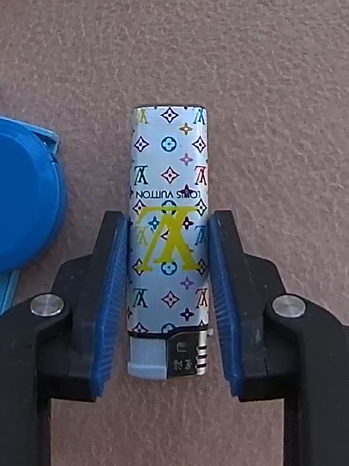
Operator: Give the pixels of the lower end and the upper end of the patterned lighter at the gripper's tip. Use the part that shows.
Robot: (169, 379) and (169, 105)
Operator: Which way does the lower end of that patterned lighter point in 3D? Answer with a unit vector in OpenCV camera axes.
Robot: (0.00, 1.00, -0.02)
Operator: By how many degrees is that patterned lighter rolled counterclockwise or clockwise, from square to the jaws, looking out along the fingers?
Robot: 0 deg
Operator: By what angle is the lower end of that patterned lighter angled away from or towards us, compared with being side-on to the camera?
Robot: 0 deg
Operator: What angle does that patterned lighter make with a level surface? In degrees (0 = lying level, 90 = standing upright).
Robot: 3 deg
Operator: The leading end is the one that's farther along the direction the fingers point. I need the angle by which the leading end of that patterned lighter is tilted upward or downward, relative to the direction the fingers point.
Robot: 58 deg upward
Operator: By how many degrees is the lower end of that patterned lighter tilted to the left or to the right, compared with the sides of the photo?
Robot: 0 deg
